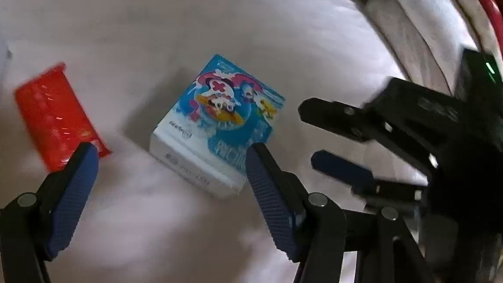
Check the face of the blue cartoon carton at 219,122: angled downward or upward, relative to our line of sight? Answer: Up.
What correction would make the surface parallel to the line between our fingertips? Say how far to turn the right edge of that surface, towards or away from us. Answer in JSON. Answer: {"turn": "towards", "degrees": 8}
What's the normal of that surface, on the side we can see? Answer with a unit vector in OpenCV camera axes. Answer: [0.40, -0.36, -0.84]
